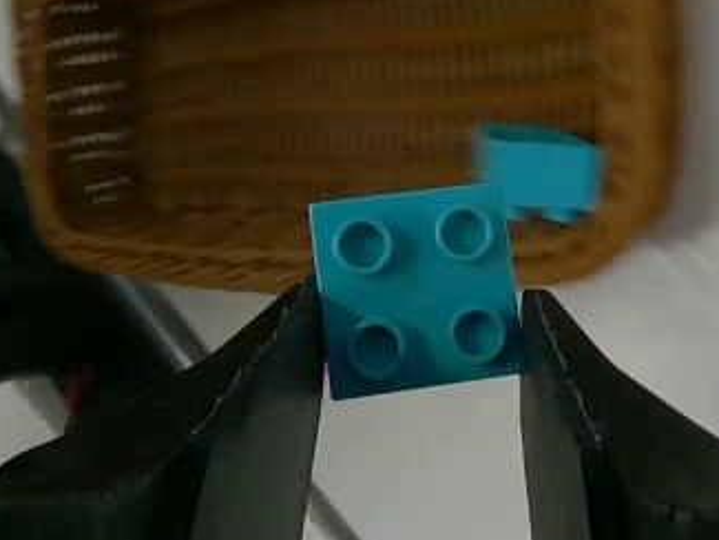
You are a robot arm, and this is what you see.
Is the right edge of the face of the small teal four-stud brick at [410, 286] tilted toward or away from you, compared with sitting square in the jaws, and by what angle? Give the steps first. Normal (right, down, forward): [-0.08, -0.03, -1.00]
Line between the fingertips: [0.99, 0.01, -0.12]
Result: 2 degrees away
